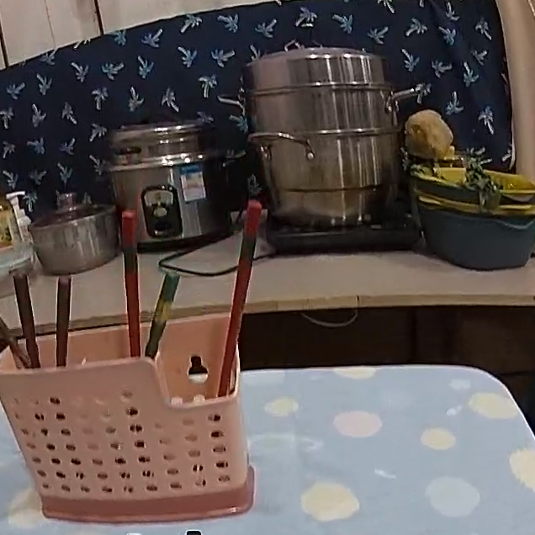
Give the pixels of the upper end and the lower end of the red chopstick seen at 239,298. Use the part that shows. 255,199 and 222,397
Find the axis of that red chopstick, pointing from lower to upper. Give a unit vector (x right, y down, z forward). x=0.17, y=-0.87, z=-0.47
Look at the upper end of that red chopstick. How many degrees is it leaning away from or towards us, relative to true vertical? 13 degrees towards
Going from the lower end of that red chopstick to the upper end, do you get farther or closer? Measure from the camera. closer
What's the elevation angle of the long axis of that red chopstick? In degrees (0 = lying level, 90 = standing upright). 70 degrees
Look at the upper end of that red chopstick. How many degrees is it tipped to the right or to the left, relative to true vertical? 15 degrees right
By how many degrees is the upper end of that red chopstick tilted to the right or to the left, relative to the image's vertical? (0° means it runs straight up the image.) 10 degrees right
